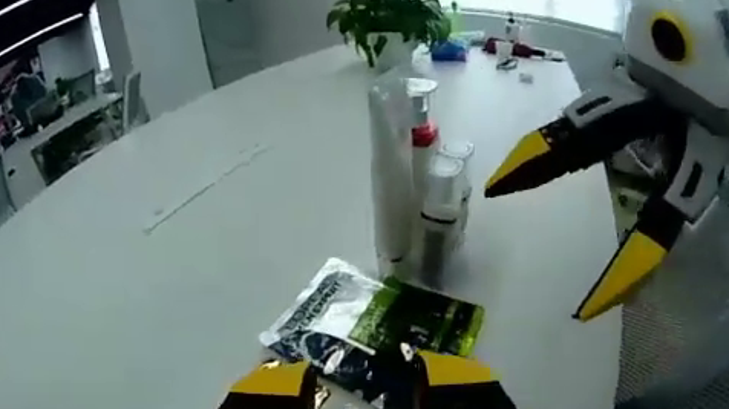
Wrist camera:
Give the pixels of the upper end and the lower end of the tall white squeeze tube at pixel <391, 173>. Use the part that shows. <386, 72> and <393, 274>
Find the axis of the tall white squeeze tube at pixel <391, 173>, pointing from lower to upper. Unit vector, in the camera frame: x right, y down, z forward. (-0.07, -0.81, -0.58)
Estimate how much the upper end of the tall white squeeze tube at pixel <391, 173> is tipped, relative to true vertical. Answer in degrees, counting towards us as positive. -1
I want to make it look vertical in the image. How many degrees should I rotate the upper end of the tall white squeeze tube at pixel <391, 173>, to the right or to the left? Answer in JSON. {"turn": "right", "degrees": 2}
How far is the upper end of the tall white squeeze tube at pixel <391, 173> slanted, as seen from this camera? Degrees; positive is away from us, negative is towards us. -33
